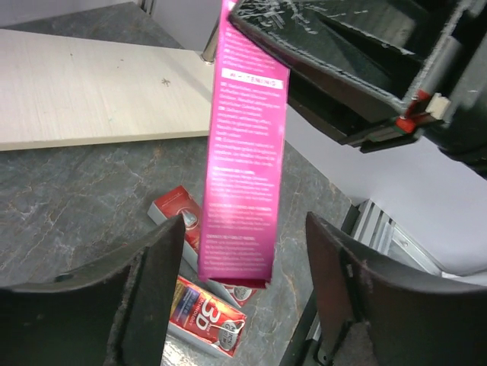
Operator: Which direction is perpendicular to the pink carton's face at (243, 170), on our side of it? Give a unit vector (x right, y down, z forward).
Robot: x=0.23, y=-0.05, z=-0.97
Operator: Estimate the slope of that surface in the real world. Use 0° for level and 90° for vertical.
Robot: 31 deg.
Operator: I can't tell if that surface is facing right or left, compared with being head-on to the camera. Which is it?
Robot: Right.
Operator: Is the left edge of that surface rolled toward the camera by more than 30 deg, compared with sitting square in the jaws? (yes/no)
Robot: No.
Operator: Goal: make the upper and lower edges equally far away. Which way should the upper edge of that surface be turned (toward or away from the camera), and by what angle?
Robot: Turn it toward the camera by 5 deg.
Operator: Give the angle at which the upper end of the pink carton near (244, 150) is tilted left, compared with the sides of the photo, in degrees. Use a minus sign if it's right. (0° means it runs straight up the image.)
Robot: -3
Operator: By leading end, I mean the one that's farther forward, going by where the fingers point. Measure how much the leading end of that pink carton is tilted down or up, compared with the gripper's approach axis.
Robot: Up by 36 deg.
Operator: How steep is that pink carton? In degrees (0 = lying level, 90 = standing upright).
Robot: 27 deg.
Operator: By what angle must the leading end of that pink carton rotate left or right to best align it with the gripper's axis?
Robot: Turn it left by 4 deg.
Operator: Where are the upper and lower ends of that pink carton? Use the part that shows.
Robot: (252, 2) and (237, 286)
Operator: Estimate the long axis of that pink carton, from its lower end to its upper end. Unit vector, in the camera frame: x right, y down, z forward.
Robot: x=0.05, y=-1.00, z=0.06
